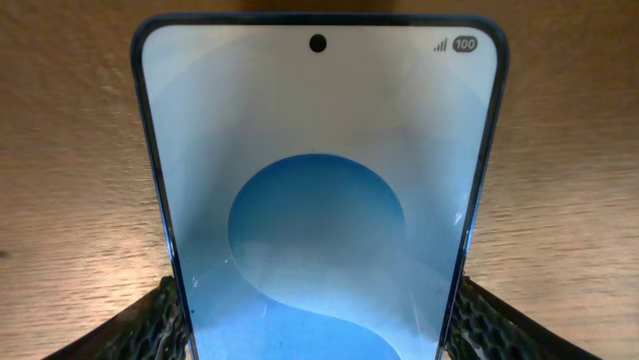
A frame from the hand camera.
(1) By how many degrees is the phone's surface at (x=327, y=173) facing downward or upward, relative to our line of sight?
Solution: down by 20°
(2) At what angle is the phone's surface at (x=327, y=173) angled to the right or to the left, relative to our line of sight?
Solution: right by 1°
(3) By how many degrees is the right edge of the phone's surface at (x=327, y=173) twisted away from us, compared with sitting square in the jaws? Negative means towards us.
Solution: 0
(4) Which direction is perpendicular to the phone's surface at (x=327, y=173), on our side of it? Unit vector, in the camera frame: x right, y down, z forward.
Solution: (0.00, 0.36, -0.93)
